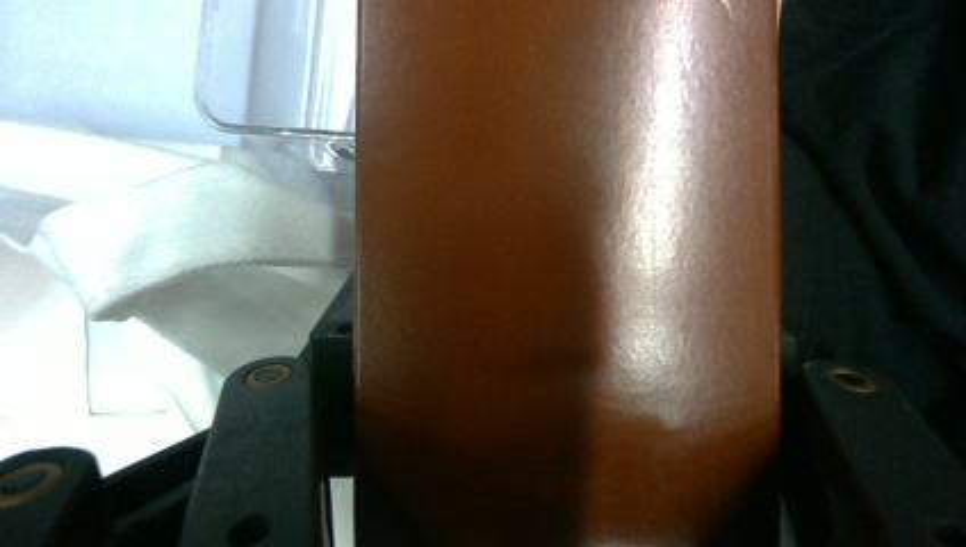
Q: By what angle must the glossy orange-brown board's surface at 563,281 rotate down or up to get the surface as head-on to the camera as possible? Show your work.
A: Normal (right, down, forward): x=-0.06, y=0.03, z=-1.00
Result: turn it up by 3°
